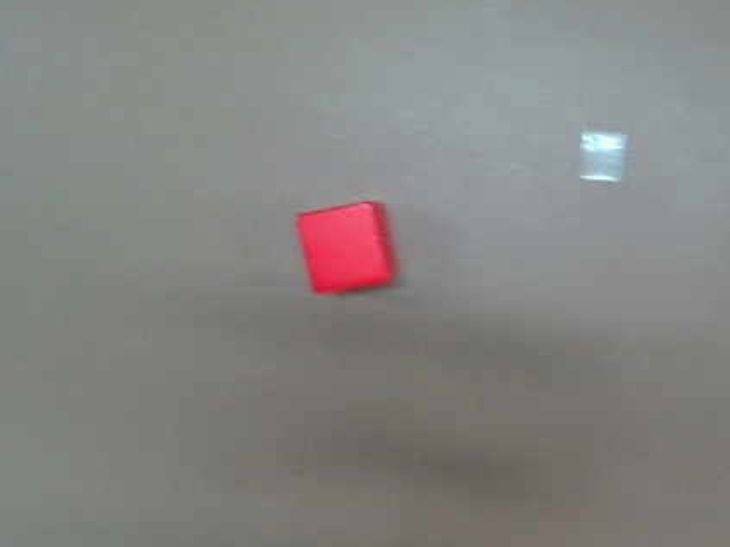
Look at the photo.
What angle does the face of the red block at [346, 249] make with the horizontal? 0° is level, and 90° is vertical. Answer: 2°
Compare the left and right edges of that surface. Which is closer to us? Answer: Right
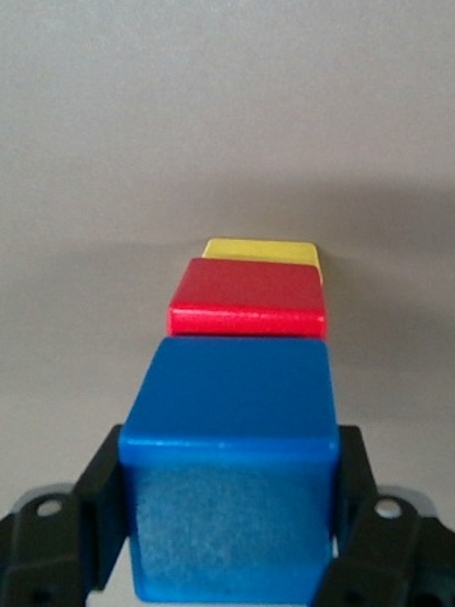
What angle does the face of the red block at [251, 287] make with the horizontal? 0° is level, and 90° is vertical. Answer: 88°
